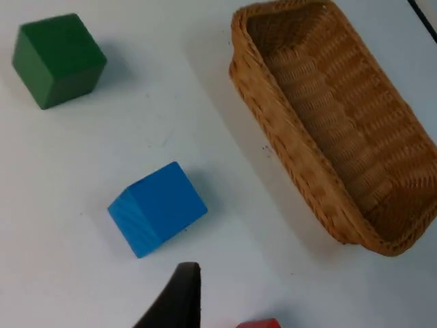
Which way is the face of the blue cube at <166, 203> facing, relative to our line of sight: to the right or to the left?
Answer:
right
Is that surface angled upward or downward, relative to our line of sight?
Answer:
up
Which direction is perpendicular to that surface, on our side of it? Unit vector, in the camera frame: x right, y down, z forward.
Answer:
[0.43, -0.42, -0.80]
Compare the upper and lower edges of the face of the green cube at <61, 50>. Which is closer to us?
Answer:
lower
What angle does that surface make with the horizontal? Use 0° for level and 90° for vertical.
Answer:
0 degrees
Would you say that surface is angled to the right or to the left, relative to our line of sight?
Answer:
right
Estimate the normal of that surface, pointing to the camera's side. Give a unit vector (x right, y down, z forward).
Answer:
[0.47, -0.41, -0.78]
